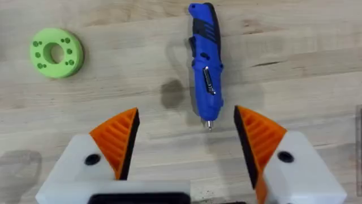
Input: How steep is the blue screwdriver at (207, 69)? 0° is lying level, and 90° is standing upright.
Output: 4°
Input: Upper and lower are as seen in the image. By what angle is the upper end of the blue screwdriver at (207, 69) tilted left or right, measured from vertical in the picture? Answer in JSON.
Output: {"direction": "left", "degrees": 3}
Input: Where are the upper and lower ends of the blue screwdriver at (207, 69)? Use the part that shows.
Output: (203, 2) and (210, 130)
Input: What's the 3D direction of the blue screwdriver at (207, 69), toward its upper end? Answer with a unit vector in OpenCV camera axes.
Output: (-0.07, -0.99, -0.11)
